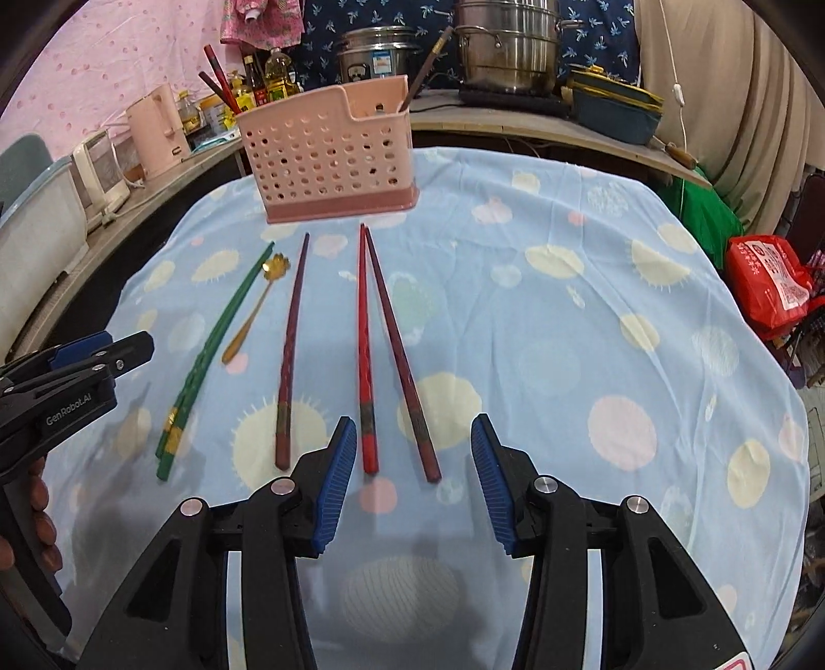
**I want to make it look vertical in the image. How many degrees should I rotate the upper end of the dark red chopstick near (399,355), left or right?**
Turn it 15 degrees right

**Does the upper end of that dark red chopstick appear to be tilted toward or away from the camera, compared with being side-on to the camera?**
Away from the camera

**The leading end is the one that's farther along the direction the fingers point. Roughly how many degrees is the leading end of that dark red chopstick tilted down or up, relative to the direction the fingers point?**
36 degrees up

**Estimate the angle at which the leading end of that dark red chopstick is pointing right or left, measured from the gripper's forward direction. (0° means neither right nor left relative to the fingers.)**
17 degrees left

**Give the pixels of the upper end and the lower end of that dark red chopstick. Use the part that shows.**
(366,227) and (435,482)

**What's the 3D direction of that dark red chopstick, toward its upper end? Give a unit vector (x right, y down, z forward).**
(-0.23, -0.73, 0.65)

